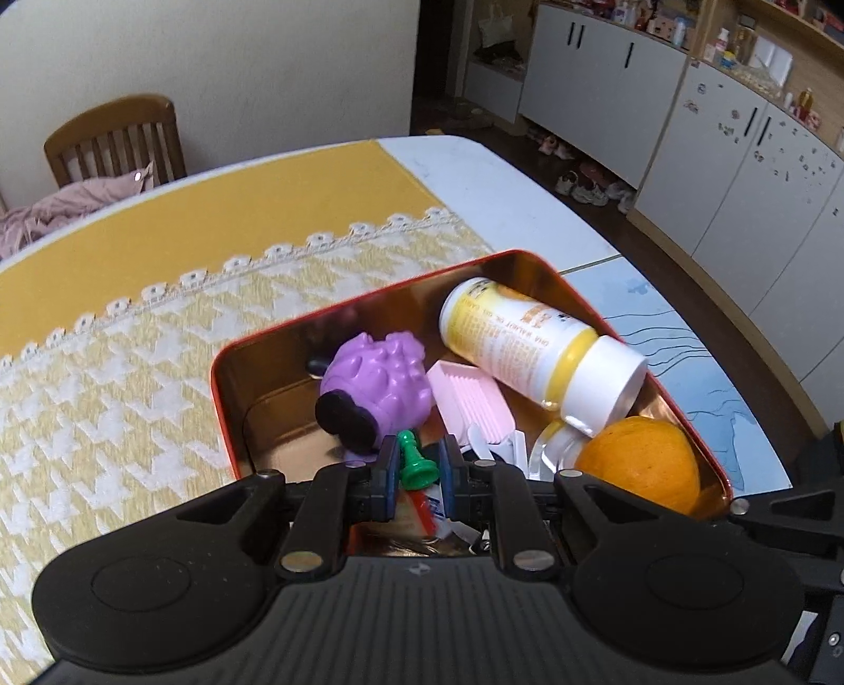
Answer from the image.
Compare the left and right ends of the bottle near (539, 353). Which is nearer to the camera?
Right.
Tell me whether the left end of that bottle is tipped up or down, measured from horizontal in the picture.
Up.
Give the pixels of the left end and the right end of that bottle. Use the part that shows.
(445, 300) and (630, 408)
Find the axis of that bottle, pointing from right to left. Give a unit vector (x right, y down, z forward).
x=-0.65, y=-0.44, z=0.62
